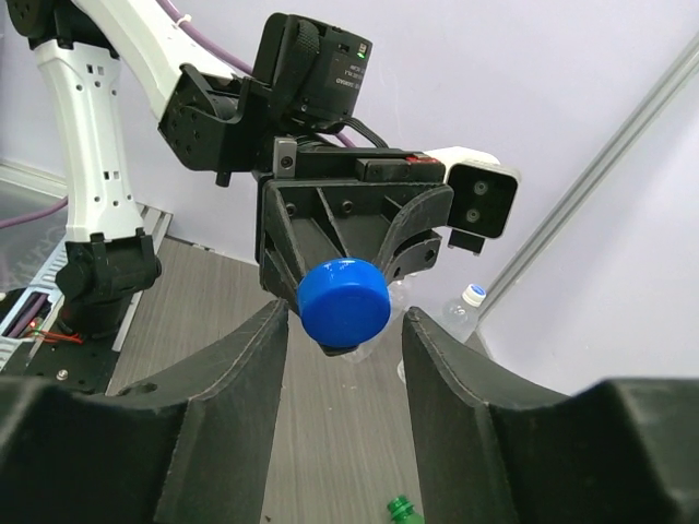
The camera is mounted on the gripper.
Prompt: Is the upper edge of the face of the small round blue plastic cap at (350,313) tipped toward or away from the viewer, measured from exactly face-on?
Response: toward

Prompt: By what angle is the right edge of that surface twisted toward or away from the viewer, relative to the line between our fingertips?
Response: 5 degrees away

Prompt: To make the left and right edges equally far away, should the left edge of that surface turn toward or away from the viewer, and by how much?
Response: turn it 6 degrees away from the viewer

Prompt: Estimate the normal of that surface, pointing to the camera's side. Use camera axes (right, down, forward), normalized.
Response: [0.07, 0.54, -0.84]

